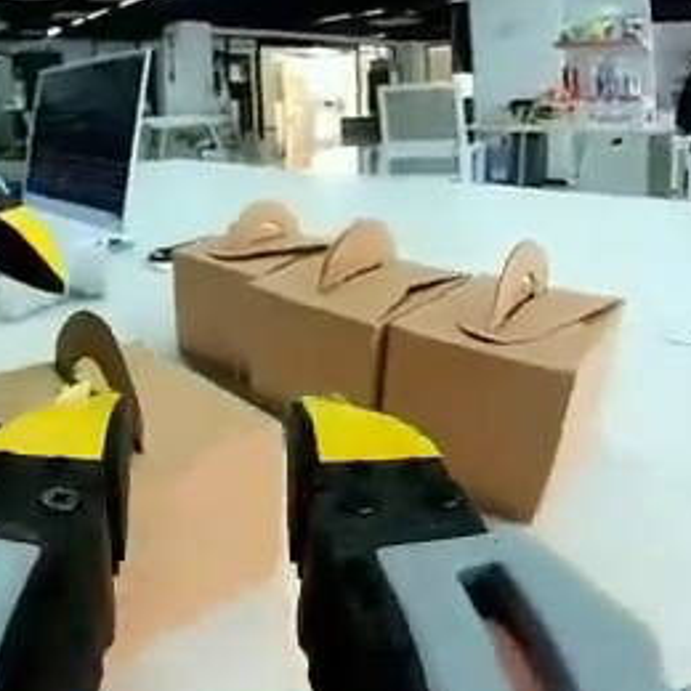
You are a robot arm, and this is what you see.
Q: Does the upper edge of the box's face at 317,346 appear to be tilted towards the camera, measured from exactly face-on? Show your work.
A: Normal (right, down, forward): [-0.65, 0.31, -0.70]
Result: yep
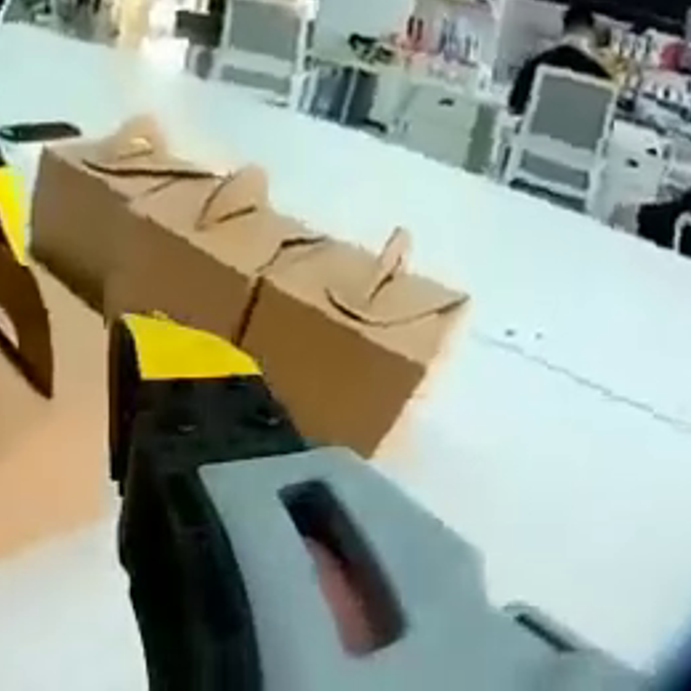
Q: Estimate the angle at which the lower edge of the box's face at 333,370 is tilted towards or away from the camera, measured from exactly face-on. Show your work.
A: Normal (right, down, forward): [-0.38, 0.36, -0.85]
Result: 25 degrees away
